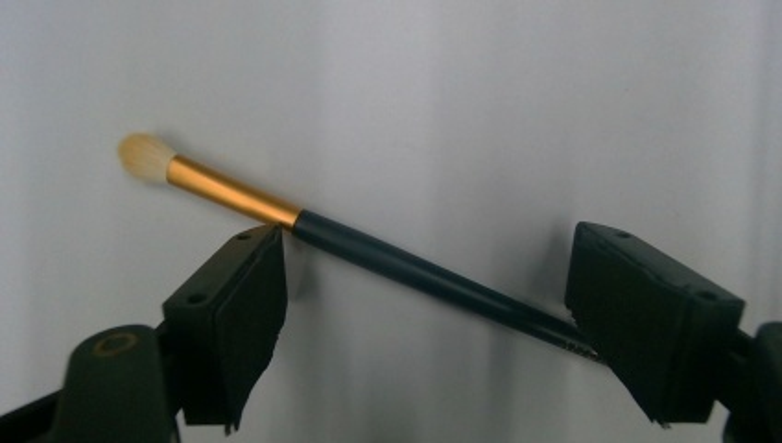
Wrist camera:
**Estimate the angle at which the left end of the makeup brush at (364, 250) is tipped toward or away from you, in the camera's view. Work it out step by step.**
Ends: left (119, 145); right (601, 351)
Axis, right to left (right, down, forward): [-0.92, -0.39, -0.01]
Result: Away from me by 2°

